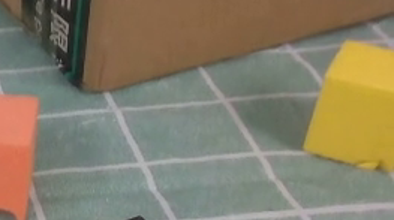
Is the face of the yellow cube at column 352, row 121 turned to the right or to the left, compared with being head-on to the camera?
left
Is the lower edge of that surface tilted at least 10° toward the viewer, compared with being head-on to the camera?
no
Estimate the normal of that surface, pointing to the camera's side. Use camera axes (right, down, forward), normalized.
(-0.35, 0.47, -0.81)
